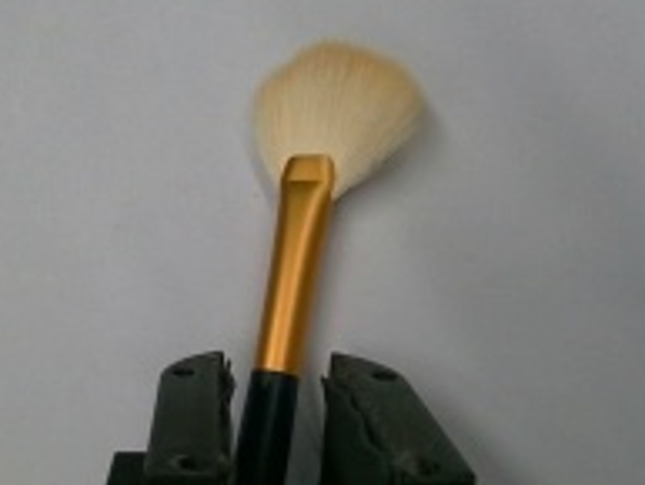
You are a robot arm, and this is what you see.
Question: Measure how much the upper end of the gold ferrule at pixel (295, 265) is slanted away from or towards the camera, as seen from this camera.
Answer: away by 18 degrees

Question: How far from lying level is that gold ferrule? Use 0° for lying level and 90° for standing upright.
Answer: 1 degree

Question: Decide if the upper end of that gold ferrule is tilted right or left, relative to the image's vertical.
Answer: right

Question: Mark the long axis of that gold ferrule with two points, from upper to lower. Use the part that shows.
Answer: (316, 154) and (275, 371)

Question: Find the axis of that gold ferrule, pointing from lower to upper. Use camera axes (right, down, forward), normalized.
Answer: [0.16, -0.93, 0.33]

